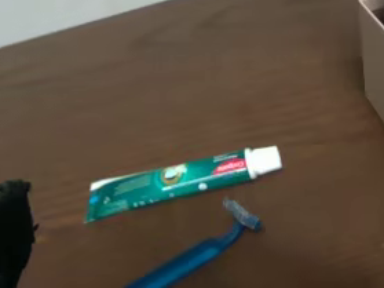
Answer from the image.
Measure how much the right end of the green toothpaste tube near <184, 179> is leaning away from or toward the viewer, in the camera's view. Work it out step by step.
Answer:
Ends: right <279, 156>; left <83, 204>
Axis, left to right (right, down, forward): (0.95, -0.23, -0.19)
Result: toward the viewer by 13 deg
